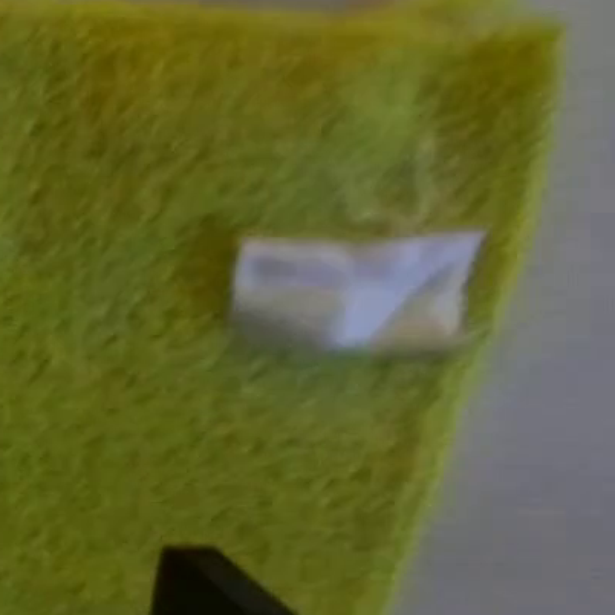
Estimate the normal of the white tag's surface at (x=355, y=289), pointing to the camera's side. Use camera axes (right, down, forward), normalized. (0.40, 0.27, -0.88)
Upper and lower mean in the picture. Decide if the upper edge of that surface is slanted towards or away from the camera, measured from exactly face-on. towards the camera
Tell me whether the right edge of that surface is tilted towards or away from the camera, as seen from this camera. away from the camera
